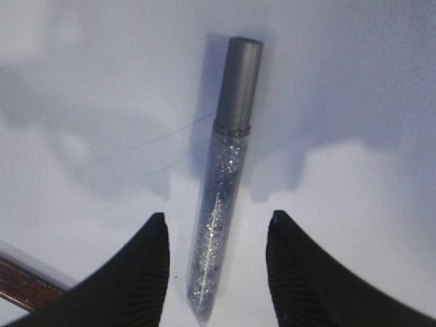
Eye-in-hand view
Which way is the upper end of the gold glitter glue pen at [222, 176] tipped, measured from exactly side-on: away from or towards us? towards
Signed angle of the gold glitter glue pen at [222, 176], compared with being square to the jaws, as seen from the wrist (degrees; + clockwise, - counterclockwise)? 8
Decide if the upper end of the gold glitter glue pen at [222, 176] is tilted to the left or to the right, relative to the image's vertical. right
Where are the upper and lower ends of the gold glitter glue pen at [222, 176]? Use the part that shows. [247, 38] and [195, 324]
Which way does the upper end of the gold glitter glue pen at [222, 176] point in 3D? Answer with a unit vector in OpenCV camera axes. x=0.15, y=-0.88, z=-0.45
